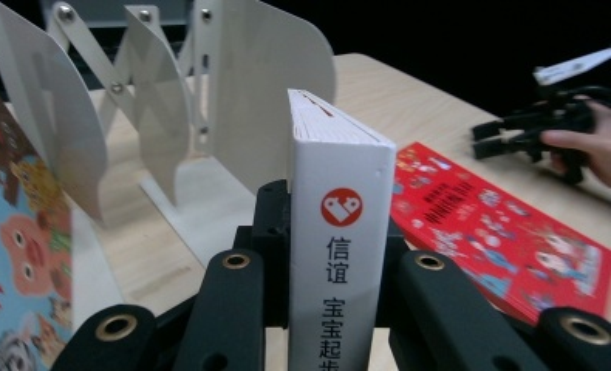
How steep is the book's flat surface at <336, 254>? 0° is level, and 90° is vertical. 70 degrees
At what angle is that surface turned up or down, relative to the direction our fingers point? 1 degree down
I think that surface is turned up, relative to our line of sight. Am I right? no
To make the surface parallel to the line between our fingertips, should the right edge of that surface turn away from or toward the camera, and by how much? 0 degrees
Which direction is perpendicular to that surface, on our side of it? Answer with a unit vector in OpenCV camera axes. [0.06, 0.31, -0.95]
